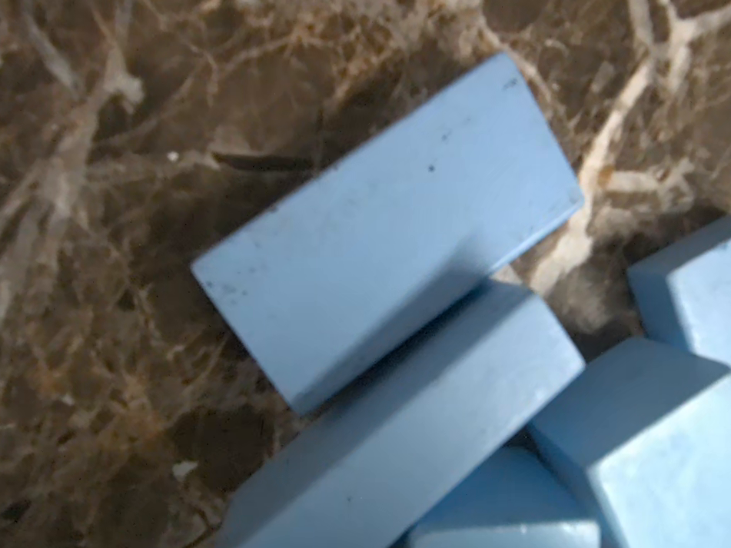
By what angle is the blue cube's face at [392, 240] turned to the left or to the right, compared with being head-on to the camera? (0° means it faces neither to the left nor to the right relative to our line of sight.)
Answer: Right by 6 deg.
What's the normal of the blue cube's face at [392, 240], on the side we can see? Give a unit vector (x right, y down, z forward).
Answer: [0.06, 0.04, -1.00]
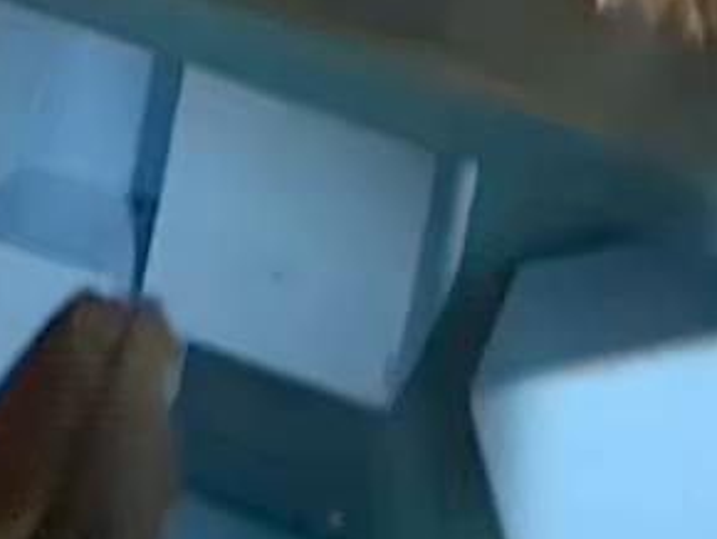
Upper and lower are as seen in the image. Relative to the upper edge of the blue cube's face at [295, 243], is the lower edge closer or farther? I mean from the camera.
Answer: Farther.
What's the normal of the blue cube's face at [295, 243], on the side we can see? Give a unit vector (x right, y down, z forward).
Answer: [-0.31, 0.41, -0.86]
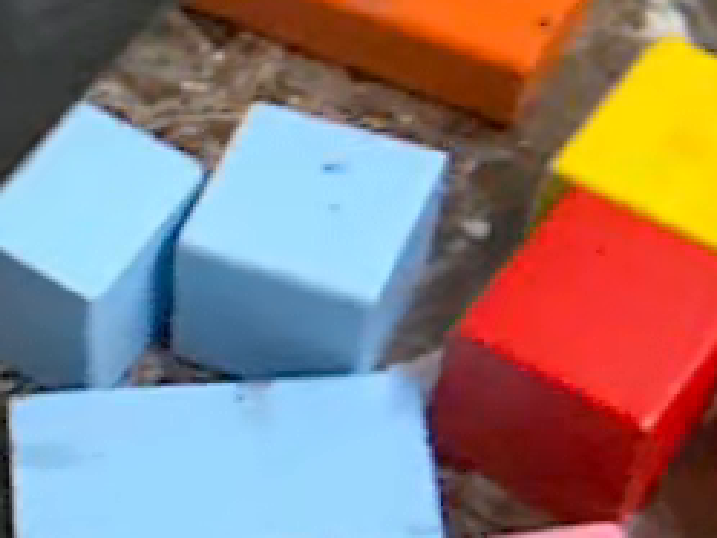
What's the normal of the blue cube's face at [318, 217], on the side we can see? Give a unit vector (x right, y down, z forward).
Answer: [0.07, -0.60, -0.80]
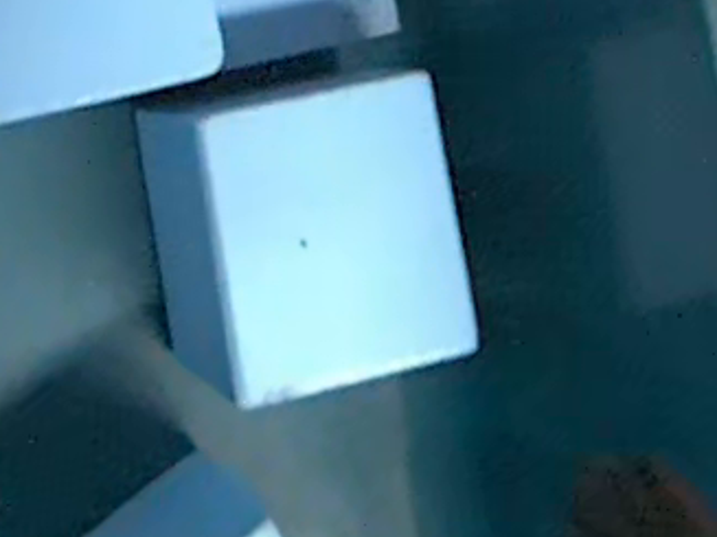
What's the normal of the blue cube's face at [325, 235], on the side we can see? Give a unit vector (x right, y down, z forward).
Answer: [0.37, 0.12, -0.92]
